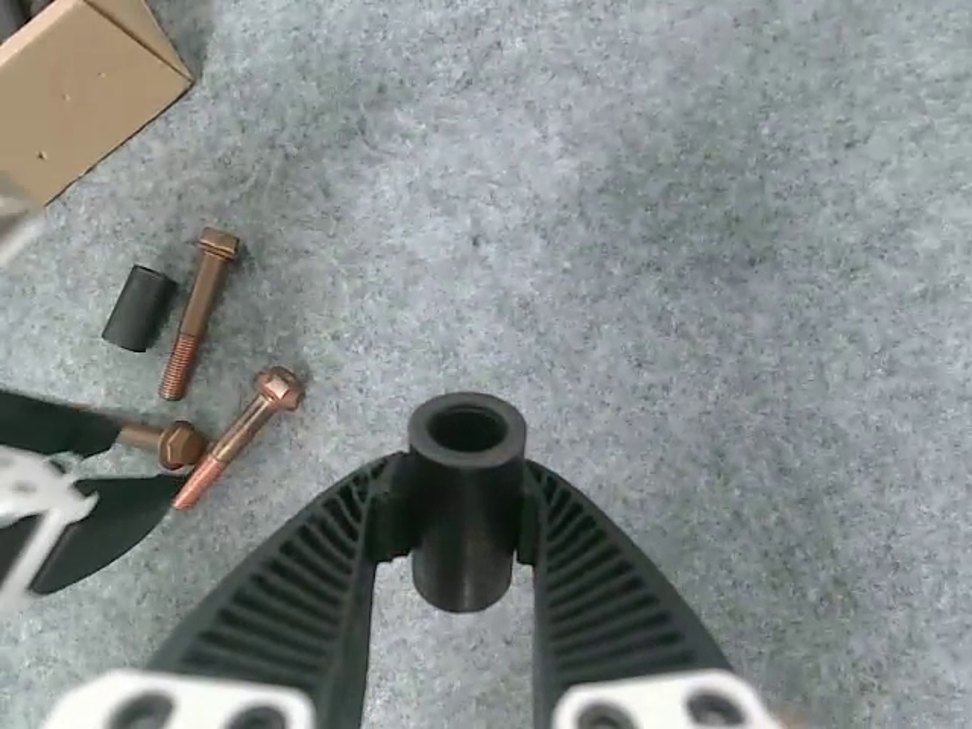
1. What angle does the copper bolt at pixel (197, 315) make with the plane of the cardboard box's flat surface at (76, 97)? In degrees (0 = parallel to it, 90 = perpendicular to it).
35°
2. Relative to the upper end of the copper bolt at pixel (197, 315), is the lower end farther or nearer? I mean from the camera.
farther
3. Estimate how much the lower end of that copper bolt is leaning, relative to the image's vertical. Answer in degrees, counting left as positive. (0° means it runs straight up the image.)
18
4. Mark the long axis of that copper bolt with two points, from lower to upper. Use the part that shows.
(168, 400) and (224, 232)
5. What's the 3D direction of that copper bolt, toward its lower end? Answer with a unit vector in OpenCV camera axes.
x=-0.34, y=0.94, z=0.08
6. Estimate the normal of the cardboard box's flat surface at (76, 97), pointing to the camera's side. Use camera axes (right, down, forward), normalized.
x=0.54, y=0.82, z=-0.15
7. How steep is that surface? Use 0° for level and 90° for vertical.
89°
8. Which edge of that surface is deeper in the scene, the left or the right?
the right edge
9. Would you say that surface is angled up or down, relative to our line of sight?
down
